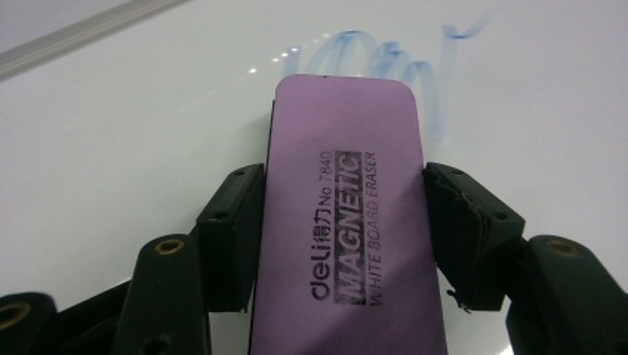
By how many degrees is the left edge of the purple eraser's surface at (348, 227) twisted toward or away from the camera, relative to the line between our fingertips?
2 deg toward
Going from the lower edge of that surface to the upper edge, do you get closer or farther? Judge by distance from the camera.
farther
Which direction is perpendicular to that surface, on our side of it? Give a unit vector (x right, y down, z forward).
(0.03, -0.44, -0.90)
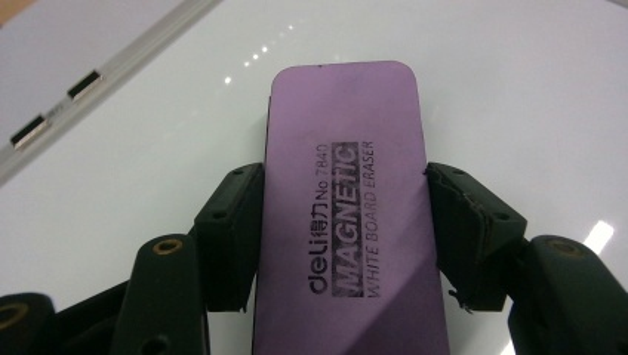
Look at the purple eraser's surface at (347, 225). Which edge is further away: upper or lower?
upper
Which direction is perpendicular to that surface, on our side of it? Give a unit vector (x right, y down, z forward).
(-0.07, -0.36, -0.93)
